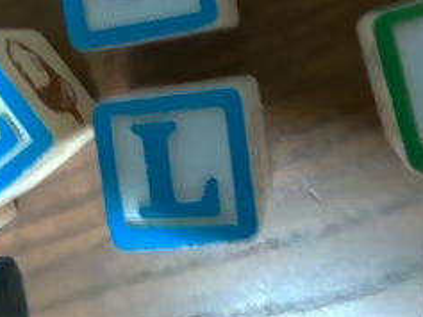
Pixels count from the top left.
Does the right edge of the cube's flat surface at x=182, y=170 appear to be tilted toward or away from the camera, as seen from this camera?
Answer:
Toward the camera.
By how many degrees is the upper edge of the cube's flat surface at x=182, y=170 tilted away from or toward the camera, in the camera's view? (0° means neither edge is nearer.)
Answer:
12 deg toward the camera.
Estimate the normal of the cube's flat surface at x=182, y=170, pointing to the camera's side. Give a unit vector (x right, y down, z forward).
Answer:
[-0.19, 0.19, -0.96]
